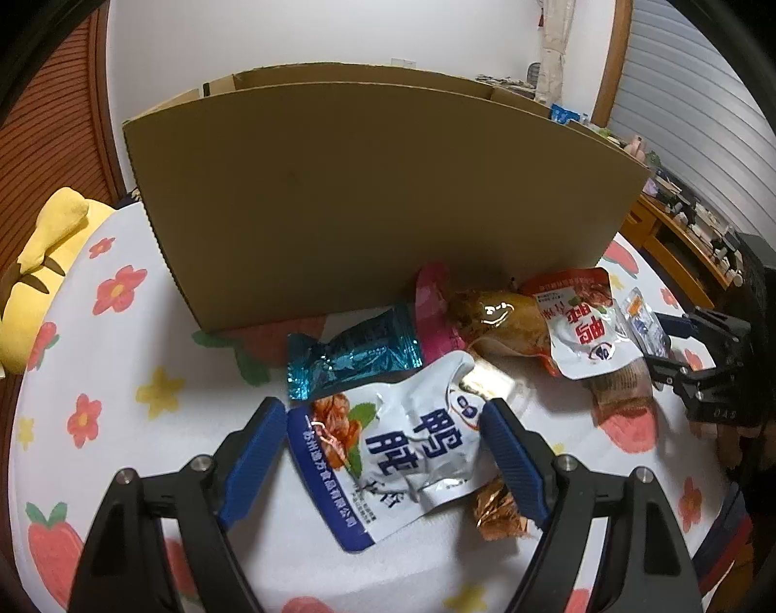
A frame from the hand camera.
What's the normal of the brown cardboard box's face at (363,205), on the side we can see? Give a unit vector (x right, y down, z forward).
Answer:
x=0.27, y=0.77, z=-0.58
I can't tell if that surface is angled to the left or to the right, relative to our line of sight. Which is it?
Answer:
right
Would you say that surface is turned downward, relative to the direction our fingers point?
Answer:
yes
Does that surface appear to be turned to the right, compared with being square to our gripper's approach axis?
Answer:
yes
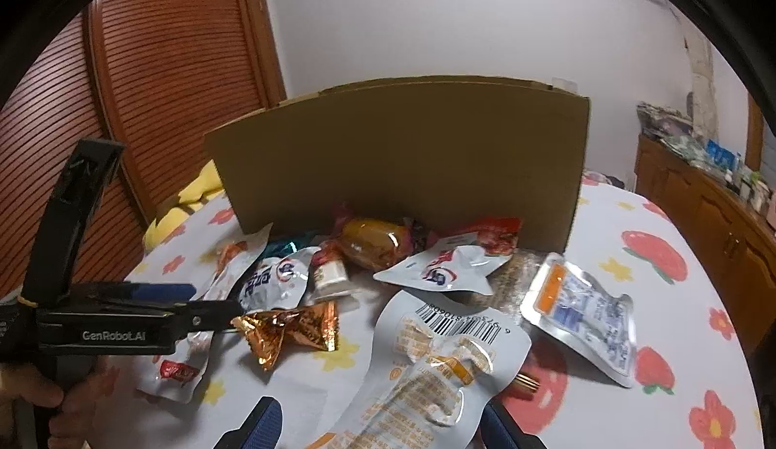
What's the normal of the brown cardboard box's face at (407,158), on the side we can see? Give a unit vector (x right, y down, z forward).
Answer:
x=-0.27, y=0.54, z=-0.80
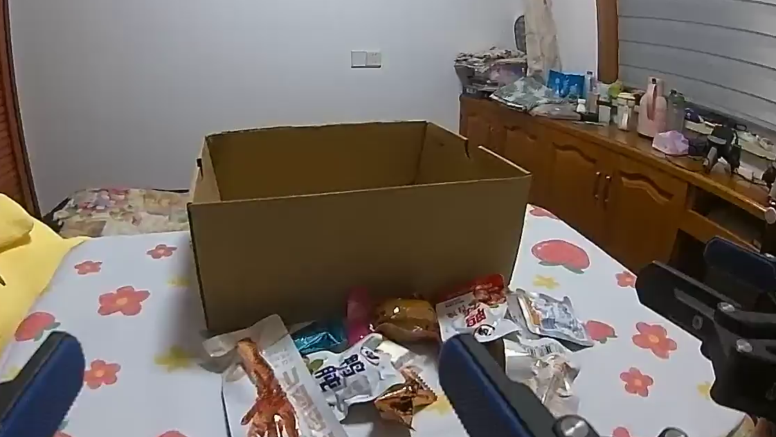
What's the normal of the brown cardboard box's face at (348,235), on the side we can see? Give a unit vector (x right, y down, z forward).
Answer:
x=0.34, y=0.44, z=-0.83
